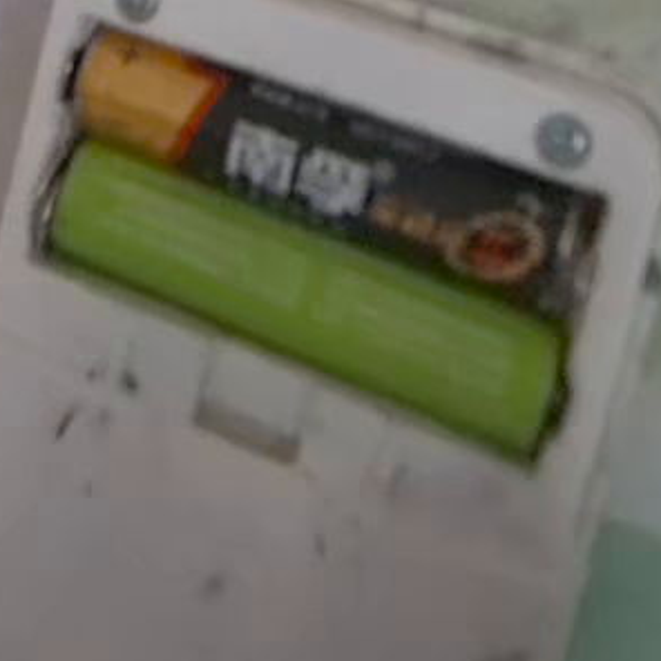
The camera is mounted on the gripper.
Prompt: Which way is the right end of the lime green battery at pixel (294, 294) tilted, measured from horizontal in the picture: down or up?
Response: down

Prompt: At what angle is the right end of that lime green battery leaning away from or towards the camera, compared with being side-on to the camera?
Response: towards the camera by 9 degrees

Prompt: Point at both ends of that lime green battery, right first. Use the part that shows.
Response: (556, 411) and (56, 187)

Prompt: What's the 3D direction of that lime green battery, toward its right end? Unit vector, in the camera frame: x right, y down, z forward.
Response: x=0.92, y=0.36, z=-0.12

